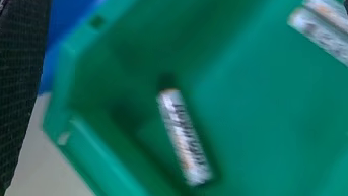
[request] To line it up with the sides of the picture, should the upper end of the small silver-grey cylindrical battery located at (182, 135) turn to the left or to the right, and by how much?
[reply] Turn it 21° to the right.
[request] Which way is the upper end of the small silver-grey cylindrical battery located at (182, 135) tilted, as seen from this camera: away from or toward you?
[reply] Away from me.
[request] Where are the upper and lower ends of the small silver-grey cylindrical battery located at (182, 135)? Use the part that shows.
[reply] (165, 89) and (201, 184)
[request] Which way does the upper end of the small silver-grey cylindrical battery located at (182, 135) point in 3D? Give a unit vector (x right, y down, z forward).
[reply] (-0.35, -0.88, 0.32)
